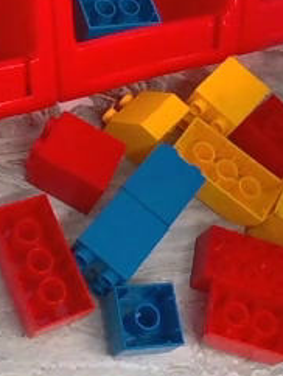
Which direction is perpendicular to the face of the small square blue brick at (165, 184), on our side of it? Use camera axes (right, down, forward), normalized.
x=0.37, y=-0.43, z=-0.82
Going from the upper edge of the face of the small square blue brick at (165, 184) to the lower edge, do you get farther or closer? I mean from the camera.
Closer.
